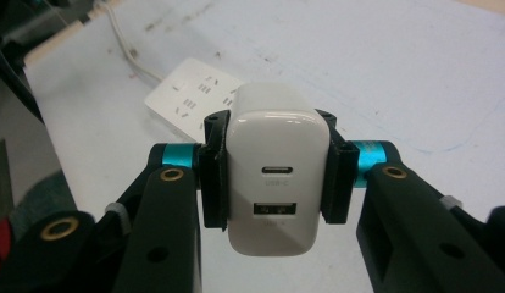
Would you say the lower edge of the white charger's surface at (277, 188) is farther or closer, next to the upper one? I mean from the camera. Farther.
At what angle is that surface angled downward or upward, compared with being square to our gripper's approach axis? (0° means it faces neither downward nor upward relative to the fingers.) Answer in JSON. {"direction": "down", "degrees": 3}
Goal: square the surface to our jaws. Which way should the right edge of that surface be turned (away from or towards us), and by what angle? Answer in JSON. {"turn": "away", "degrees": 2}
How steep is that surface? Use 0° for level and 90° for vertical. 51 degrees.
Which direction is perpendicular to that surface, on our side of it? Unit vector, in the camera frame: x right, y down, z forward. [0.00, 0.35, -0.94]
